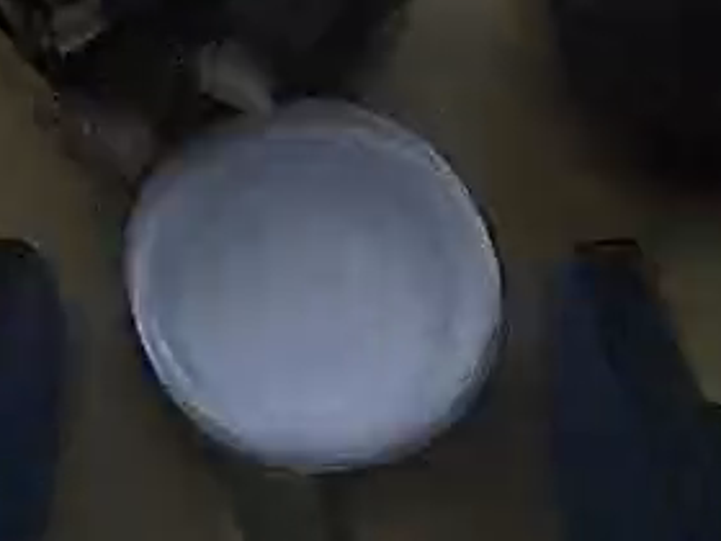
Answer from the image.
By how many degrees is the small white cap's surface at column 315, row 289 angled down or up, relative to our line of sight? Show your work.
Normal (right, down, forward): x=0.14, y=-0.23, z=-0.96
Result: Up by 12 degrees.
